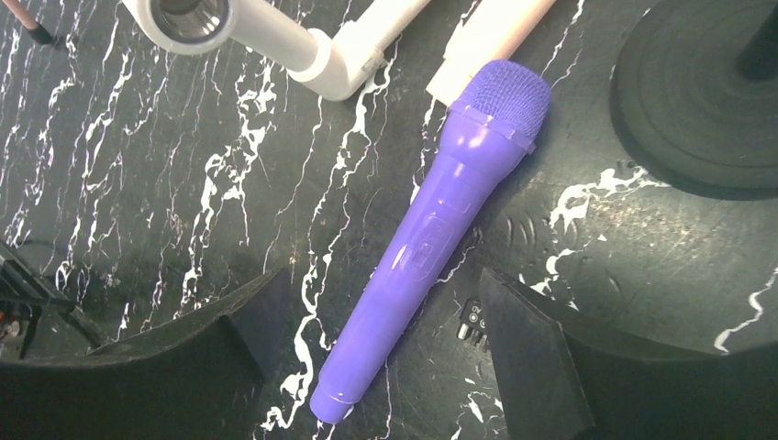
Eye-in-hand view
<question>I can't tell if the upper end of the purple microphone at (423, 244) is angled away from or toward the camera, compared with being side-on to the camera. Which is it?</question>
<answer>Toward.</answer>
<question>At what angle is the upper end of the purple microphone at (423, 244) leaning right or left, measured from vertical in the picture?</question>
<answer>Right by 31°.</answer>
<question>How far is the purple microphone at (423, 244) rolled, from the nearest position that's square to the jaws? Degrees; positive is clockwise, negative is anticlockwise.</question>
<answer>32</answer>
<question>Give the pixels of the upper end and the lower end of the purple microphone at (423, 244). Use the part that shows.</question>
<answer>(527, 68) and (319, 419)</answer>
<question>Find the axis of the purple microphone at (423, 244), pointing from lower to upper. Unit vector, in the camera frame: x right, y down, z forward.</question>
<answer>(0.47, -0.84, -0.27)</answer>
